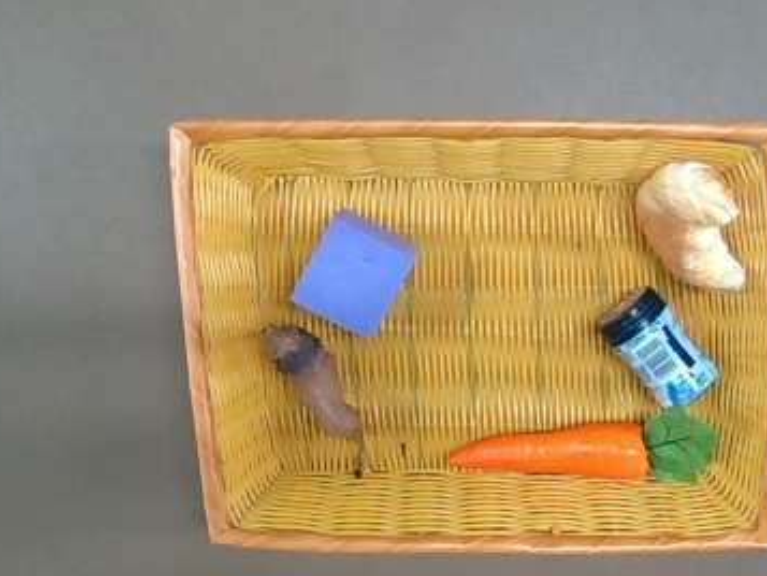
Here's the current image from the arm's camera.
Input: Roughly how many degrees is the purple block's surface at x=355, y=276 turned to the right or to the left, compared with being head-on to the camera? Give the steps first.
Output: Normal (right, down, forward): (-0.12, 0.12, -0.99)
Result: 9° to the left
